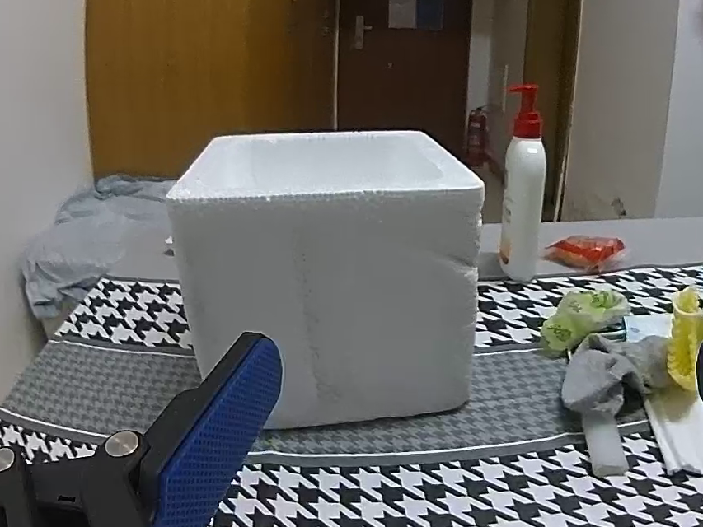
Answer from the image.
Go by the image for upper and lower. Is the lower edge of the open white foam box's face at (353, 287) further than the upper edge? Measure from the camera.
yep

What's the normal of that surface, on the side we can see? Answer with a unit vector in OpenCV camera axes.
x=0.11, y=0.41, z=-0.90

